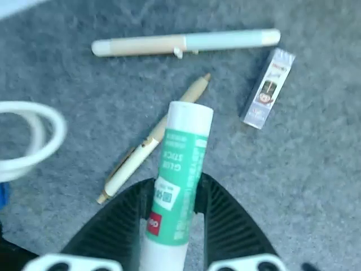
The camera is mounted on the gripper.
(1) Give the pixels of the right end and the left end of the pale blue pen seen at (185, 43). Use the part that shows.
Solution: (279, 36) and (92, 49)
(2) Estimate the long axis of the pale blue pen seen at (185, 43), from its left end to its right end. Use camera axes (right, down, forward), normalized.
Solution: [1.00, -0.06, -0.04]
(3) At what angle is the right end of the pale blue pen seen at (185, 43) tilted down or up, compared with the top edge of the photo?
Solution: Up by 4 deg.
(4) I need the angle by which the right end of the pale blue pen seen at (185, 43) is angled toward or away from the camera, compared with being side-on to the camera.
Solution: 0 deg.
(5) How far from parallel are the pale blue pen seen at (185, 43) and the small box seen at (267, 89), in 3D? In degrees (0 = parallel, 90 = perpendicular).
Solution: 64 deg.
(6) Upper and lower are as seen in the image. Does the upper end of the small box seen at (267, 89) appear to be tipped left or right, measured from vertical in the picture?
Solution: Right.
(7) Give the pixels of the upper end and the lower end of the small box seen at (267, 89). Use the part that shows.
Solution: (285, 50) and (250, 125)
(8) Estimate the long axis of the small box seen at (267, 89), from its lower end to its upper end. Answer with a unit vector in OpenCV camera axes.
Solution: [0.38, -0.91, -0.17]
